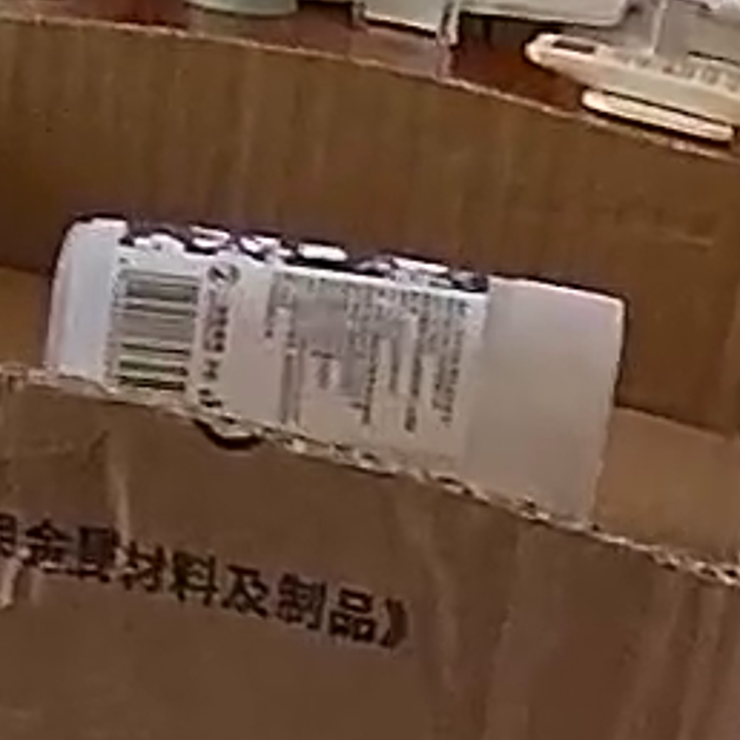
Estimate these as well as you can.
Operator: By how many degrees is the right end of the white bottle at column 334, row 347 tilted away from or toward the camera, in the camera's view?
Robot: Toward by 5 degrees.
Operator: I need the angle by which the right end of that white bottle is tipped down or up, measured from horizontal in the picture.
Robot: Down by 13 degrees.
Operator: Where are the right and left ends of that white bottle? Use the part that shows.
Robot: column 615, row 419 and column 50, row 289
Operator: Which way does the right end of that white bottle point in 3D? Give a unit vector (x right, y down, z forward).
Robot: [0.97, 0.23, -0.06]
